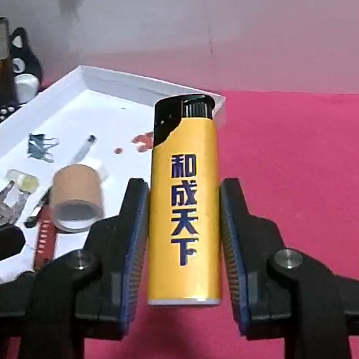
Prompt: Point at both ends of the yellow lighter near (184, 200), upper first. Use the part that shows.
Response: (186, 93) and (181, 306)

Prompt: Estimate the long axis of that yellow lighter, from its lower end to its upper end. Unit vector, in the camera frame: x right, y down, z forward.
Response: x=0.03, y=-0.85, z=0.52

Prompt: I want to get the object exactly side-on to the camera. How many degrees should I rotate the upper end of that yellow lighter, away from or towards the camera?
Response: turn it 31 degrees towards the camera

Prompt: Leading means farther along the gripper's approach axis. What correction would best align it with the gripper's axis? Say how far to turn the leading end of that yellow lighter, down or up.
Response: turn it 30 degrees down

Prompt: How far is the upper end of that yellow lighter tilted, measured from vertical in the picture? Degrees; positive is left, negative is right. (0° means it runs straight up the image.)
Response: -2

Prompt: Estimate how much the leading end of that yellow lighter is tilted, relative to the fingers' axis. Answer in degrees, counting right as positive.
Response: 2

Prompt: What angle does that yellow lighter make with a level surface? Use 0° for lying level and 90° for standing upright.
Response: 11 degrees

